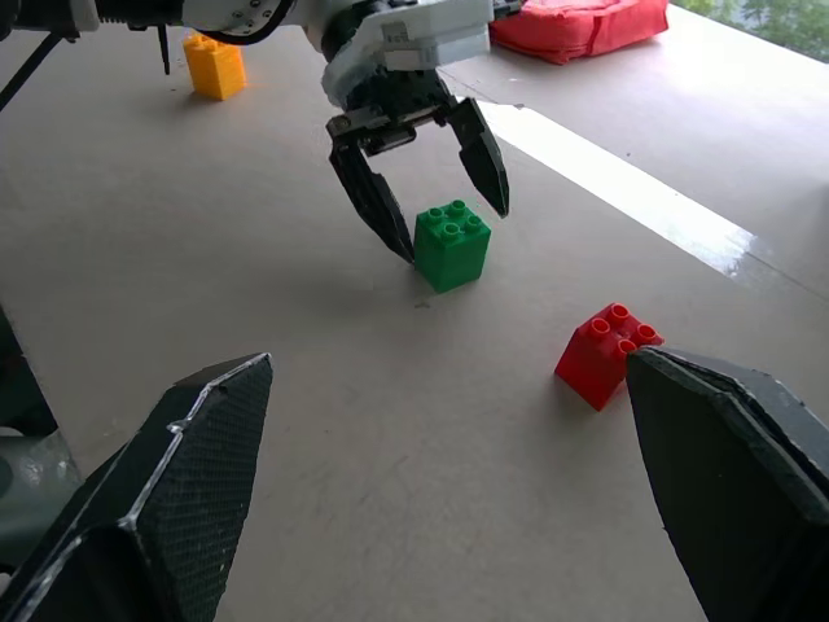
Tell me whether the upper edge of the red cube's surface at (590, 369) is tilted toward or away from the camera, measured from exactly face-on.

toward

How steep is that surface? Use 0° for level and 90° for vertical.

85 degrees

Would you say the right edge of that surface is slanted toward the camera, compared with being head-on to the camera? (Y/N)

Y

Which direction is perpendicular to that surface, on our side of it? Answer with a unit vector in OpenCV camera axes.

(-0.75, 0.40, -0.52)

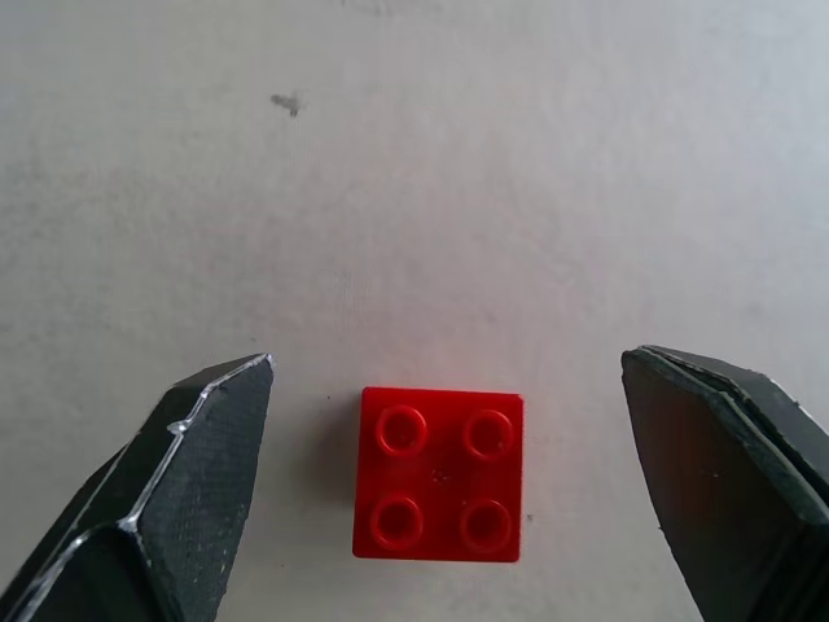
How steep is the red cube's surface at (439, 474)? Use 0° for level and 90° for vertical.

3 degrees

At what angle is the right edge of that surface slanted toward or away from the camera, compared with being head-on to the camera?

4 degrees away

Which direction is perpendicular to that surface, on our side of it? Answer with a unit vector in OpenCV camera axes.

(0.02, -0.16, -0.99)

